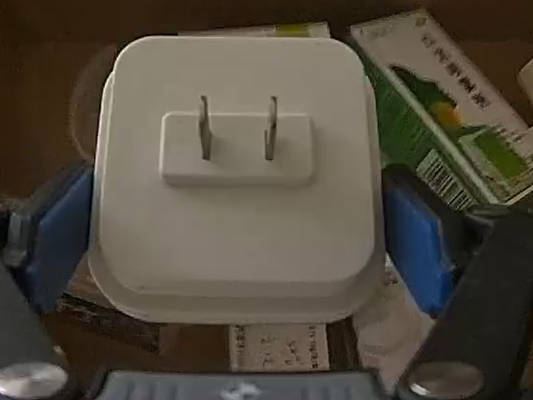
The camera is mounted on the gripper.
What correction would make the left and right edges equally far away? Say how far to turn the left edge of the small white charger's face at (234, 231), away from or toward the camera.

Turn it toward the camera by 2°

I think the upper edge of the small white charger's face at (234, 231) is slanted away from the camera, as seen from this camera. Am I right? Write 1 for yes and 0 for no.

1

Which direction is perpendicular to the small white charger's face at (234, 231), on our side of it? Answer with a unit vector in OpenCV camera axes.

x=0.01, y=-0.21, z=-0.98

